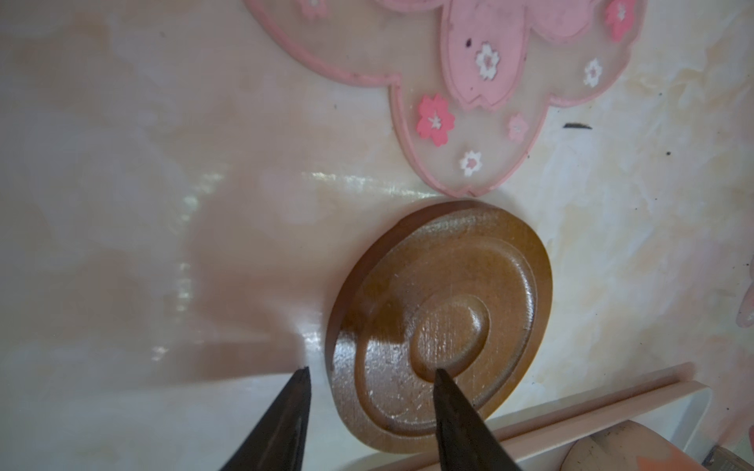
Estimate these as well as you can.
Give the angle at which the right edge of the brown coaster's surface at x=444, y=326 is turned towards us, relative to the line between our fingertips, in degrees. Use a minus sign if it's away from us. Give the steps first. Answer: Normal (right, down, forward): [0.35, 0.27, -0.90]
Line between the fingertips: [1.00, 0.00, 0.01]
Result: -20
